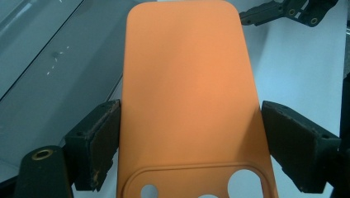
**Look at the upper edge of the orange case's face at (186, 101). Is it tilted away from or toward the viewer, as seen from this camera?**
away

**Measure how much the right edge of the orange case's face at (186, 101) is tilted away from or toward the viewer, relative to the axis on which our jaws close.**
1° away

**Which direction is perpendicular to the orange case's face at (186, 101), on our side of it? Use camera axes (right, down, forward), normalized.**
[0.02, -0.27, -0.96]

